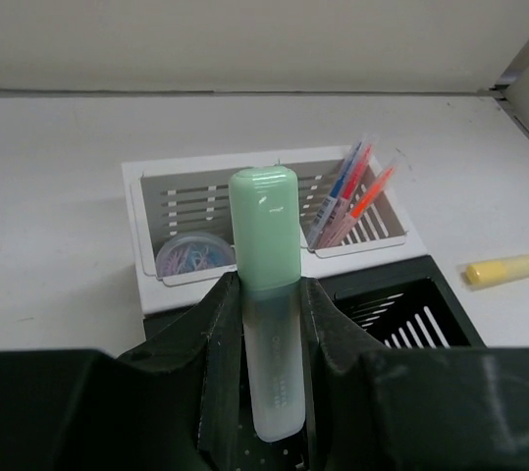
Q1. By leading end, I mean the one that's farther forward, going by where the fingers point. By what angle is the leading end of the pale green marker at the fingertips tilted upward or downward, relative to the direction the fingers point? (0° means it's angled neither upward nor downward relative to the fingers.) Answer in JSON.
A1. {"direction": "up", "degrees": 59}

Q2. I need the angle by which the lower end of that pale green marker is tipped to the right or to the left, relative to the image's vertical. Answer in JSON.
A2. {"direction": "right", "degrees": 2}

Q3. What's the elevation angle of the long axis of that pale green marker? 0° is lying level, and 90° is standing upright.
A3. 51°

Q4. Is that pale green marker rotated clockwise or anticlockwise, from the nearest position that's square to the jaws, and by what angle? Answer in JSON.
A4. {"direction": "none", "degrees": 0}

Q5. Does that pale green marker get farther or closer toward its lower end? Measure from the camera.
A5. farther

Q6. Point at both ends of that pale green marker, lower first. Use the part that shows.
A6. (277, 440) and (267, 166)

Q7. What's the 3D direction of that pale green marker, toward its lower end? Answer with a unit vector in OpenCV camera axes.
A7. x=0.04, y=0.95, z=0.32

